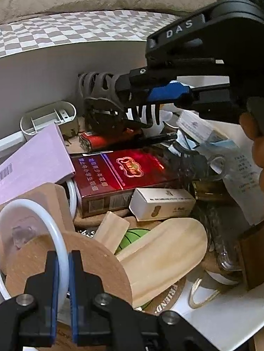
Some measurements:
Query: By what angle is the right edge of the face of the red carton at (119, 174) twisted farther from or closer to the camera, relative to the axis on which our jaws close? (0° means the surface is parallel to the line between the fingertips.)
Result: Closer to the camera by 3 degrees
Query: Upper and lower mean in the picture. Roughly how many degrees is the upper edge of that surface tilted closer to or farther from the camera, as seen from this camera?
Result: Farther from the camera by 52 degrees
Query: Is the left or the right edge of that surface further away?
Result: The right edge
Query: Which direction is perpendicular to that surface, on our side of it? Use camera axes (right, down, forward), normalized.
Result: [0.18, -0.77, -0.61]
